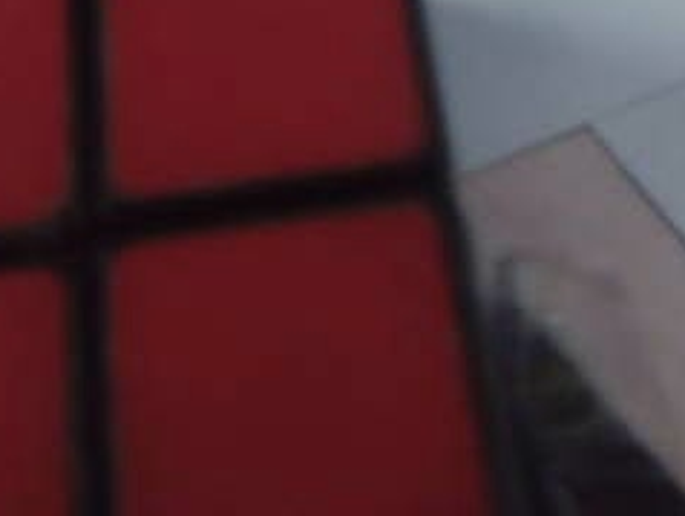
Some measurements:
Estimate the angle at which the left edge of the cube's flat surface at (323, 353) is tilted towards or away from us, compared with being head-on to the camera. away from us by 4 deg
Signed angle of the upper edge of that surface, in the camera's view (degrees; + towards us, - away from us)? -7
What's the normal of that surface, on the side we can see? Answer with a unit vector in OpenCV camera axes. x=-0.06, y=-0.18, z=-0.98
